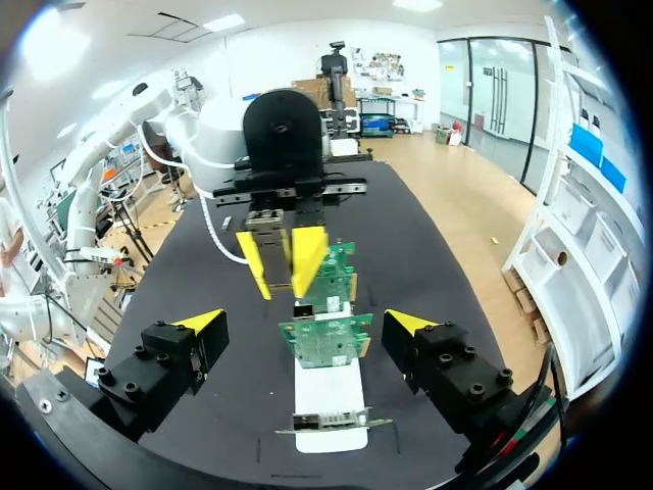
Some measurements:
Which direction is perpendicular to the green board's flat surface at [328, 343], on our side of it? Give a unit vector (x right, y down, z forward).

[0.10, 0.66, -0.74]

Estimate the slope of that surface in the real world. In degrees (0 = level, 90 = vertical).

89 deg.

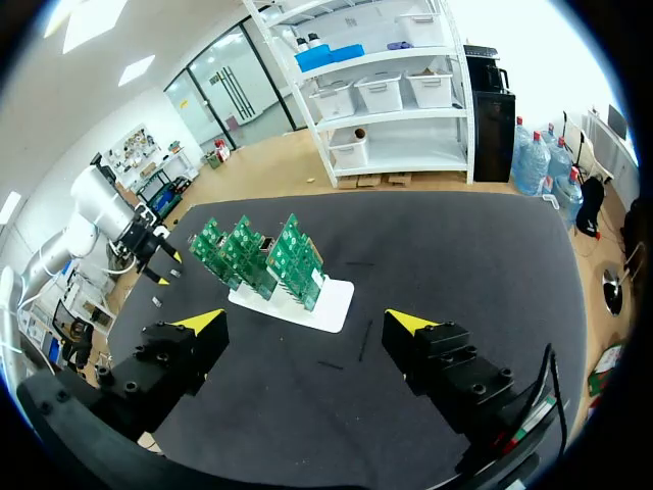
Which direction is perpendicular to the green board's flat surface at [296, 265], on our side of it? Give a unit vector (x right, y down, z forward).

[0.89, 0.06, -0.45]

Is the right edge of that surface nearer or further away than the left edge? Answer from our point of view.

Further away.

